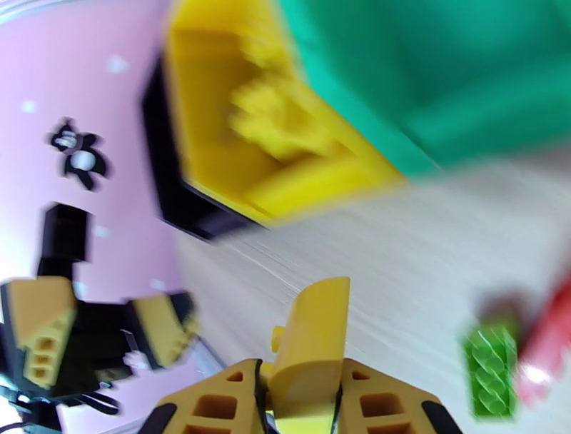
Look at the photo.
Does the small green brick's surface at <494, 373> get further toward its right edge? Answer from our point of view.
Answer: no
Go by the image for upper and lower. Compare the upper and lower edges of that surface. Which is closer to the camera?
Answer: the upper edge
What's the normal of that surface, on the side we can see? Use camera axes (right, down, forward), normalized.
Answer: (-0.77, 0.20, -0.61)
